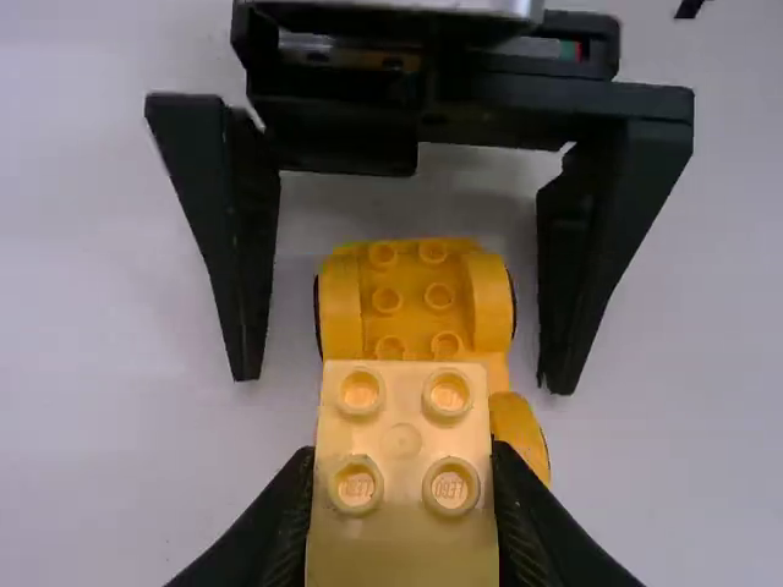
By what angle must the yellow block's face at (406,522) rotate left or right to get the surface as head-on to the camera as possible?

0 deg

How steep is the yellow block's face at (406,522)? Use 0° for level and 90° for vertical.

5 deg

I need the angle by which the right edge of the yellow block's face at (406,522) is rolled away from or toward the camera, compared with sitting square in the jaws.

0 deg

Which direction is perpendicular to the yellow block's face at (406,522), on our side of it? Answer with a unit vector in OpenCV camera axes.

(-0.02, -0.41, -0.91)

